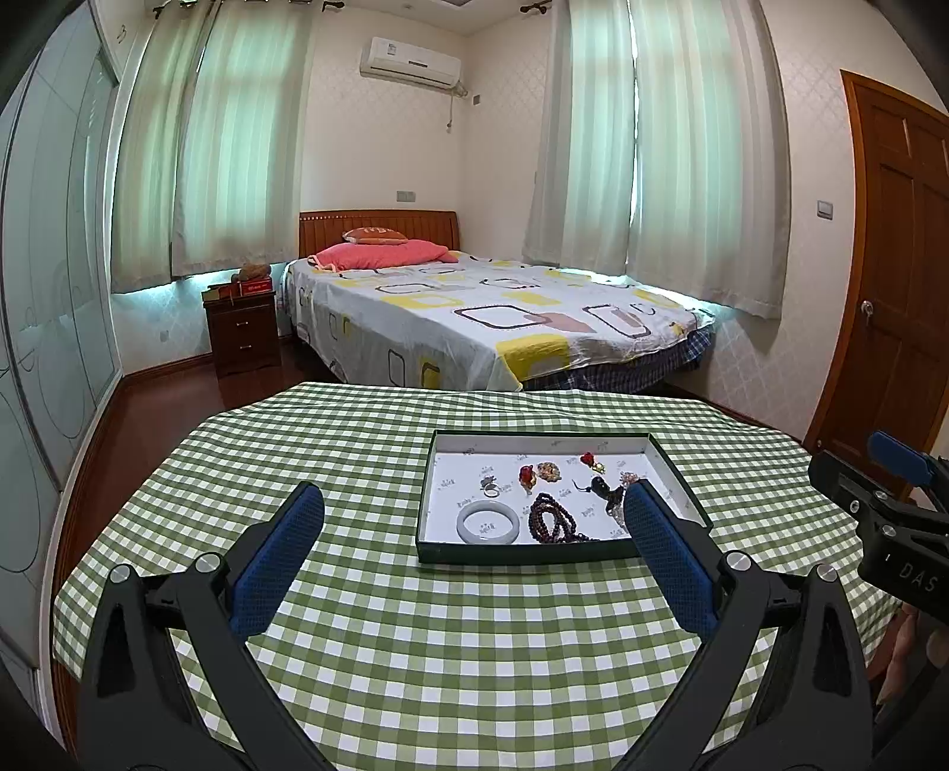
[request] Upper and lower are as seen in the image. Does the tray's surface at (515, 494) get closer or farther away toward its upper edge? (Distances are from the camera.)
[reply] farther away
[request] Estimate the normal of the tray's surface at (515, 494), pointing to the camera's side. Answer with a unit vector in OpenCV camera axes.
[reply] (0.04, -0.91, -0.42)
